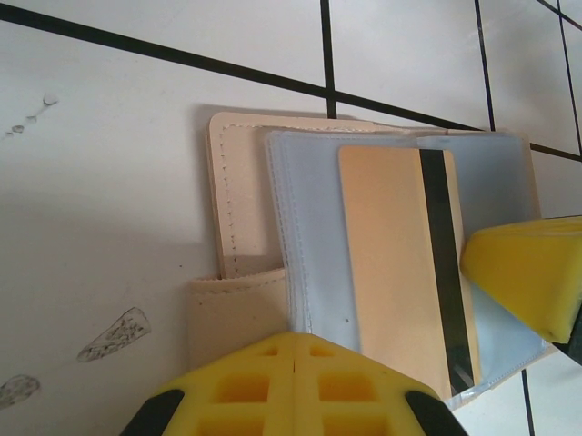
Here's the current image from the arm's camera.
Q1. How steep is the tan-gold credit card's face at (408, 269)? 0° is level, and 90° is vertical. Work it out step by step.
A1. Normal (right, down, forward): x=0.53, y=-0.11, z=-0.84
Up: x=0.52, y=-0.14, z=-0.84
Result: 2 degrees

